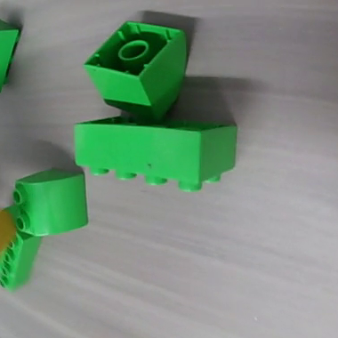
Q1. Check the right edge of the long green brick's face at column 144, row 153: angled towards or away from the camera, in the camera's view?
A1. Towards

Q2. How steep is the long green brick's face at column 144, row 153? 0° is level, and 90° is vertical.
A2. 2 deg

